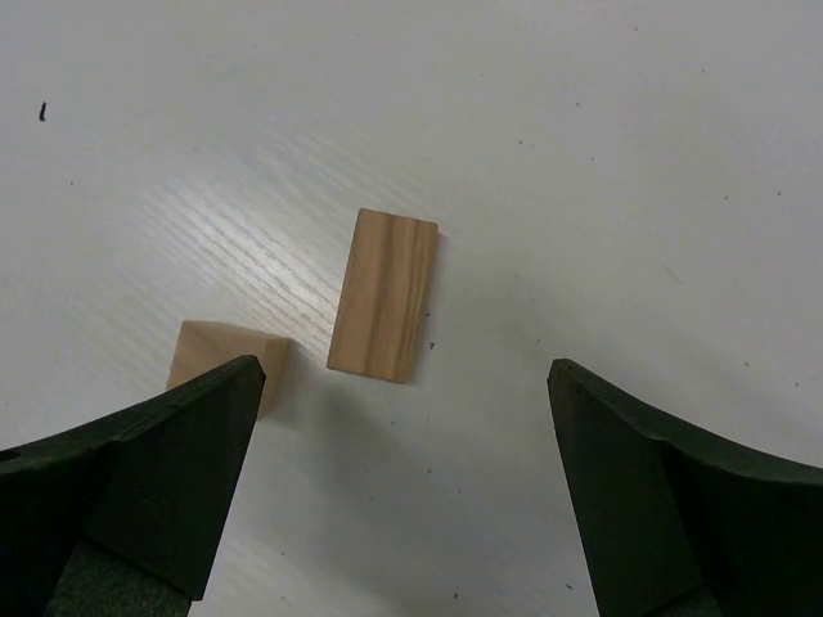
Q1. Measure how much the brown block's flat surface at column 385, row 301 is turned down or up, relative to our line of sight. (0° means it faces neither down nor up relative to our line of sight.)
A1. up by 3°

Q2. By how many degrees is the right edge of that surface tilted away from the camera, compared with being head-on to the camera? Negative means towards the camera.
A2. -4

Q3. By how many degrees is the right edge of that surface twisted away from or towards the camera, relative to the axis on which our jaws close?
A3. away by 1°

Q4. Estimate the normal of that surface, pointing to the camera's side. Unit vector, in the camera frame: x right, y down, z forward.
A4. x=-0.02, y=-0.04, z=-1.00

